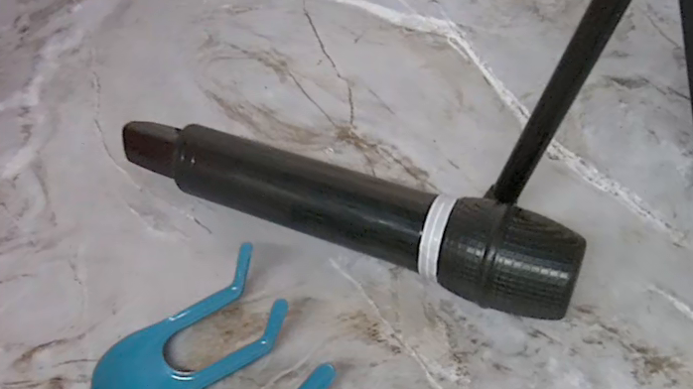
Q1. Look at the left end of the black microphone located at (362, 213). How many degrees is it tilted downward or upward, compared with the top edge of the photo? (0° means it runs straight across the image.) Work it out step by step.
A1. Ends: left (122, 133); right (574, 284)
Result: upward by 18 degrees

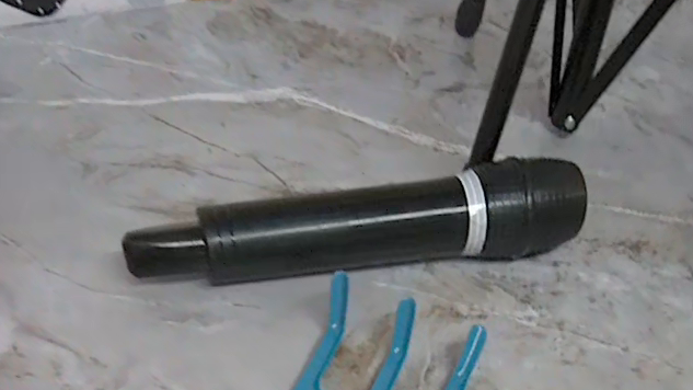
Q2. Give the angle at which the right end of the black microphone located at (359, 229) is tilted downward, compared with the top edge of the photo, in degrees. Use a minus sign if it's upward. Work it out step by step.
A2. Ends: right (586, 196); left (126, 263)
Result: -8

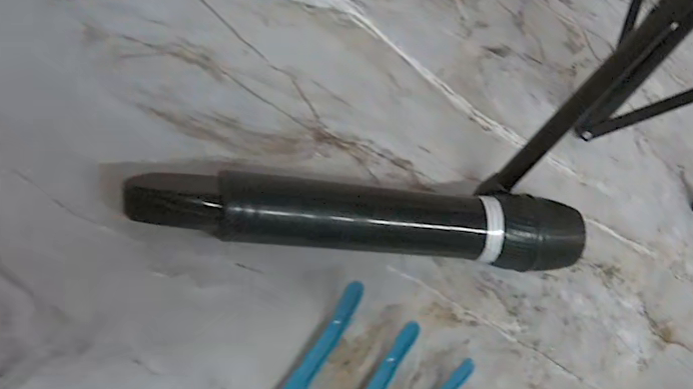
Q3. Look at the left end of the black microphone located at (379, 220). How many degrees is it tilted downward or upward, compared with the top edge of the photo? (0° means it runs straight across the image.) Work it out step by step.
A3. Ends: left (122, 194); right (584, 240)
Result: upward by 6 degrees

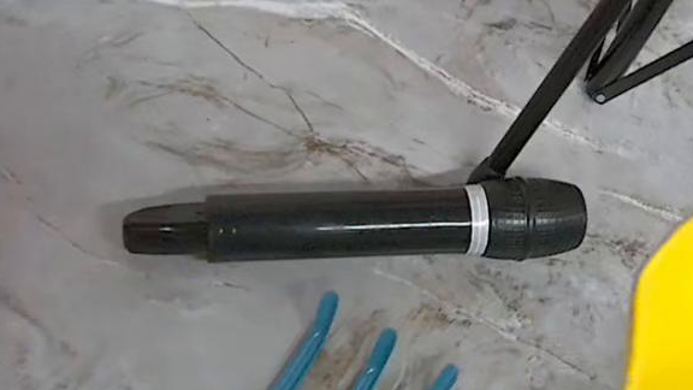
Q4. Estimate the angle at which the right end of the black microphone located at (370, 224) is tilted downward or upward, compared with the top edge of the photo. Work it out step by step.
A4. Ends: right (586, 217); left (123, 232)
Result: upward by 2 degrees

